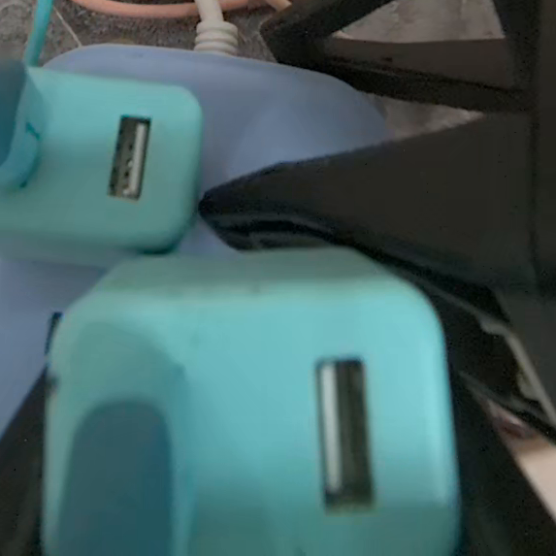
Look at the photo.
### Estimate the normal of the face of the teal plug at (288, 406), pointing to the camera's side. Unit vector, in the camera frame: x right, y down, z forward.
x=0.12, y=0.14, z=-0.98

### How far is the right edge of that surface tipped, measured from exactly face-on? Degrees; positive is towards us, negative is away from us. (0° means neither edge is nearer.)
-8

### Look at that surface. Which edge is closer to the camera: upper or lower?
The upper edge

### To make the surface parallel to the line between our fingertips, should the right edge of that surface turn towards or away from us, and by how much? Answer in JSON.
{"turn": "towards", "degrees": 4}

